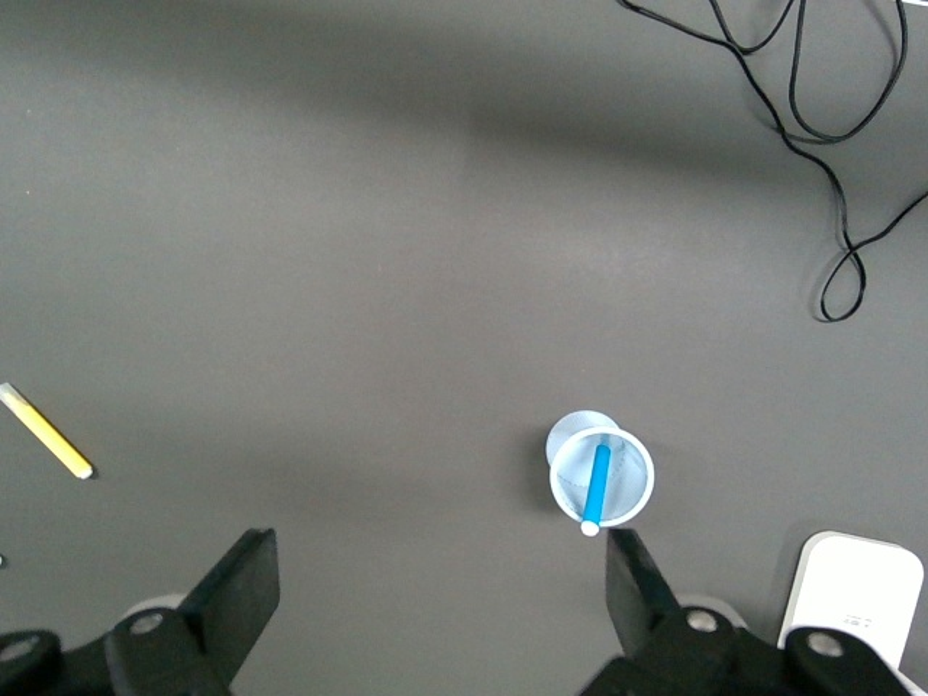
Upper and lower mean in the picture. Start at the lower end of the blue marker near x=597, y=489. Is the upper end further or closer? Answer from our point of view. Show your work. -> Ends: upper x=605, y=444; lower x=588, y=536
Axis, lower to upper (right, down, forward): [0.32, -0.56, 0.77]
Result: further
